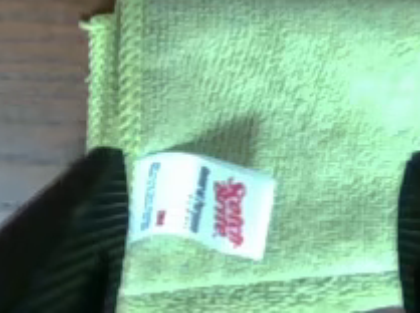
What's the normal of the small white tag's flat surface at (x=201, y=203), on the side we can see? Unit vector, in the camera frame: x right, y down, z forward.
[0.25, 0.34, -0.91]
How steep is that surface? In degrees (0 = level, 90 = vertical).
3 degrees
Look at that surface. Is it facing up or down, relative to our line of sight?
down
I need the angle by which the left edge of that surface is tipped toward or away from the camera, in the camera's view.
15 degrees toward
